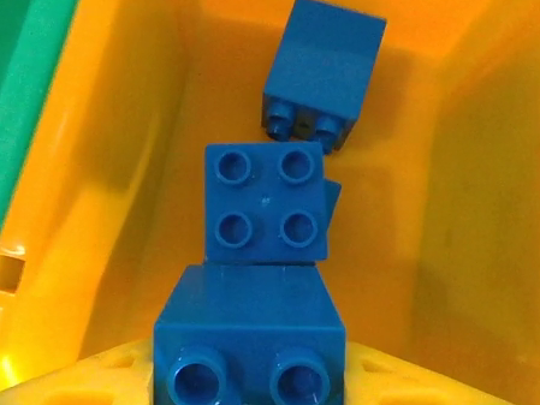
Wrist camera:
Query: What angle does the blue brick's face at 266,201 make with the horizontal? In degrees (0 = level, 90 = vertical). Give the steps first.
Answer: Normal (right, down, forward): (0.06, -0.17, -0.98)
Up: (0.02, -0.20, -0.98)
Result: 3°
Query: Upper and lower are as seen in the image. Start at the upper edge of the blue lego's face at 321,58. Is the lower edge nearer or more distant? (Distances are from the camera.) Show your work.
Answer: Normal (right, down, forward): (0.04, -0.19, -0.98)
Result: nearer
